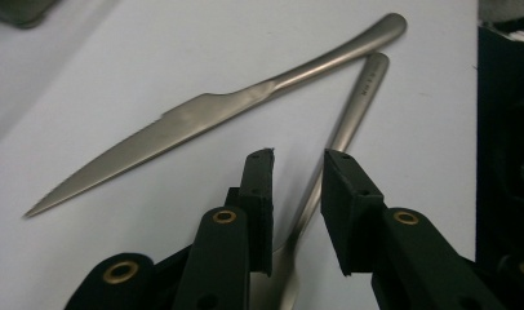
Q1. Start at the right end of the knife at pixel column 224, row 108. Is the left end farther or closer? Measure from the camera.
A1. Closer.

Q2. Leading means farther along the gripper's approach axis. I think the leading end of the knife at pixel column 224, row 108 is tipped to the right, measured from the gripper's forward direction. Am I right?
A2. Yep.

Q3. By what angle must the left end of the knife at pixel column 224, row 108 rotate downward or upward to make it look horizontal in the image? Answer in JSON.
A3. {"turn": "up", "degrees": 25}

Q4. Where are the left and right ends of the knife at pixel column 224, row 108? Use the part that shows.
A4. column 17, row 205 and column 406, row 24

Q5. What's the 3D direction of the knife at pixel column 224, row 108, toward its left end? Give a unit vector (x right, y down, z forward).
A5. [-0.86, 0.46, -0.22]

